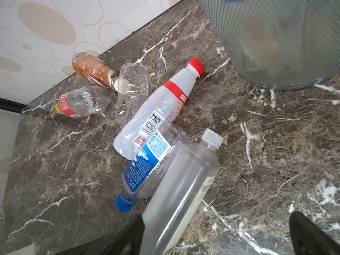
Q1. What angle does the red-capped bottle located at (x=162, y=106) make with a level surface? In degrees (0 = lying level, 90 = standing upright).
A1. 12 degrees

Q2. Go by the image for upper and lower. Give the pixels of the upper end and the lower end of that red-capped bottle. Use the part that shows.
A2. (x=202, y=63) and (x=118, y=153)

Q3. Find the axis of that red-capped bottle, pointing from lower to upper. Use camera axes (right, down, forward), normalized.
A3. x=0.68, y=-0.73, z=-0.04

